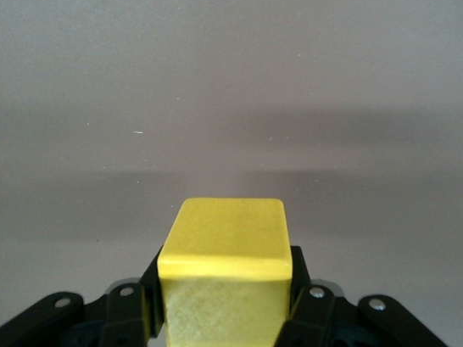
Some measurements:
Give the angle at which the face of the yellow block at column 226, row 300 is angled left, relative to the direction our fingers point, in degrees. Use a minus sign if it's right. 2
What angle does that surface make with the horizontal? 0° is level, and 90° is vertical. 5°
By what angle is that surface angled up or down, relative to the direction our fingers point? 9° down
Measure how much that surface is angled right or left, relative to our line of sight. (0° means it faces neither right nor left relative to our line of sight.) 7° left
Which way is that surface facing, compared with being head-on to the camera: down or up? Down
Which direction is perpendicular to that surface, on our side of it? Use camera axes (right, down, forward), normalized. x=-0.09, y=0.36, z=-0.93
